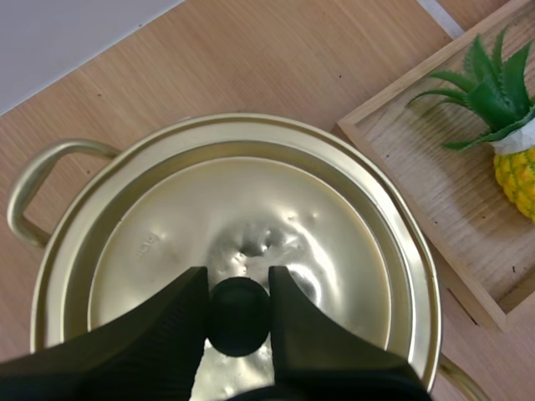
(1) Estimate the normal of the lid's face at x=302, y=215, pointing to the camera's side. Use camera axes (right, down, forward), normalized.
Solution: x=-0.01, y=-0.13, z=-0.99
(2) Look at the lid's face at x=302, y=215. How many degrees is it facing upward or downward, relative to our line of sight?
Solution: up by 5 deg
